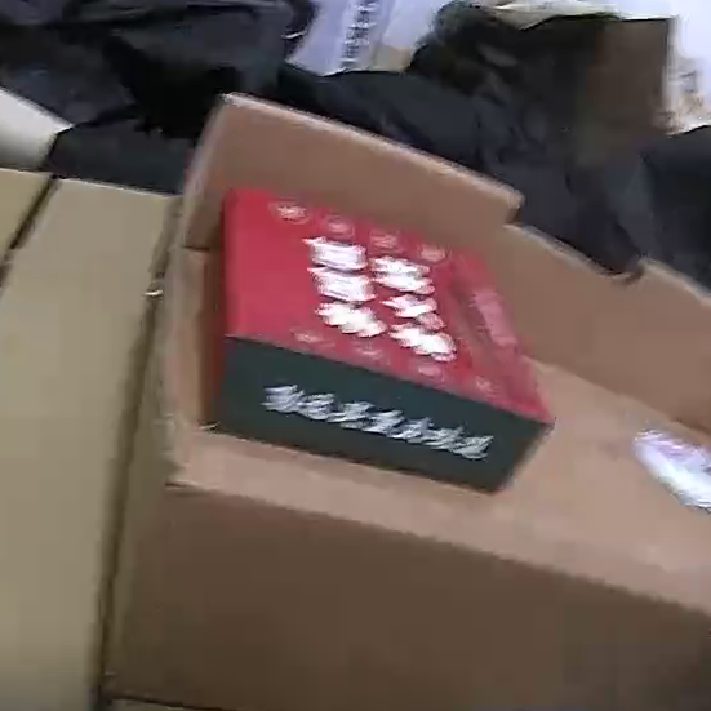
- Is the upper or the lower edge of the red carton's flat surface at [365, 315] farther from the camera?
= upper
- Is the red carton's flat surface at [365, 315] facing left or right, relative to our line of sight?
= right
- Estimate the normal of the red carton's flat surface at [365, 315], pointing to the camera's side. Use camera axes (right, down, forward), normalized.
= [0.40, -0.76, -0.50]
